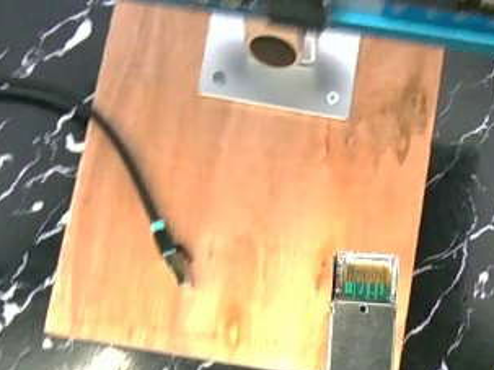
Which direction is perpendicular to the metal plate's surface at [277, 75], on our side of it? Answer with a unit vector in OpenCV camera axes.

(-0.06, -0.41, -0.91)

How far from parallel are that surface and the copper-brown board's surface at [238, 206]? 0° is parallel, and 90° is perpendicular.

1 deg.

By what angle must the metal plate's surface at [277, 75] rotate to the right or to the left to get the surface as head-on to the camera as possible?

0 deg.

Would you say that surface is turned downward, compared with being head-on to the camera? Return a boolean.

False

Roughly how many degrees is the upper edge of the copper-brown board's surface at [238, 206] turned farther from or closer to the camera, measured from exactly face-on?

22 deg farther from the camera.

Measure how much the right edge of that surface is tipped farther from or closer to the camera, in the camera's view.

5 deg closer to the camera.

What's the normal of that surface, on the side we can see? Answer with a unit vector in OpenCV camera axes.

(-0.07, -0.40, -0.91)

